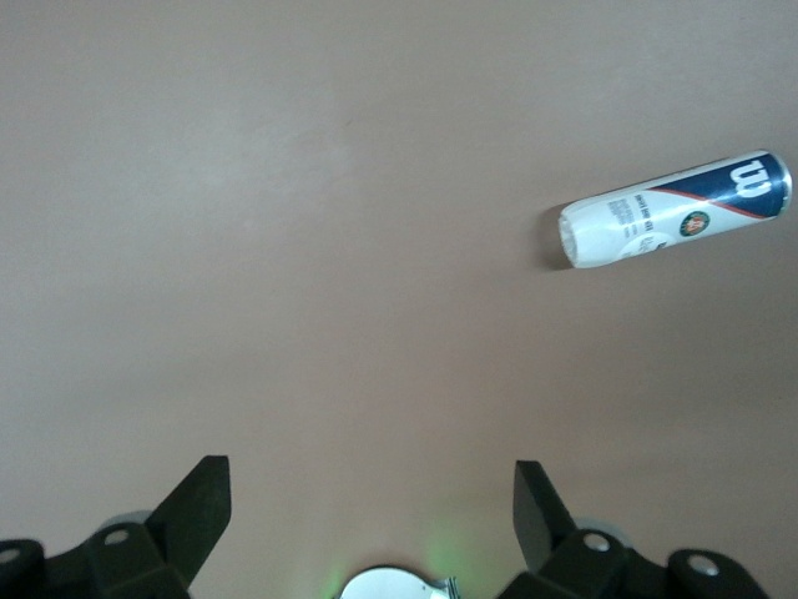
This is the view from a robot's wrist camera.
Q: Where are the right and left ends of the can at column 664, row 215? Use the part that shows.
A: column 791, row 181 and column 561, row 242
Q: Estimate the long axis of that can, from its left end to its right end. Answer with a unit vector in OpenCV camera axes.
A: x=0.96, y=-0.25, z=-0.13
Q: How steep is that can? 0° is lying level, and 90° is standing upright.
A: 0°.
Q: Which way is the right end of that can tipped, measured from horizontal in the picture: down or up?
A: Up.
